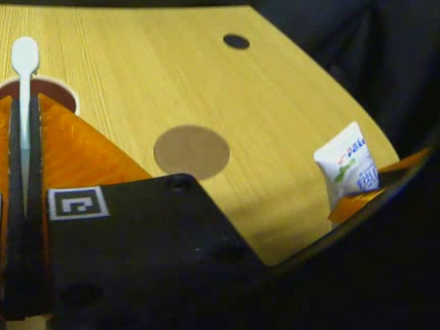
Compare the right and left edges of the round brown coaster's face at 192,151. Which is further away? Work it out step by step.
Normal (right, down, forward): x=0.44, y=-0.46, z=-0.77
Result: right
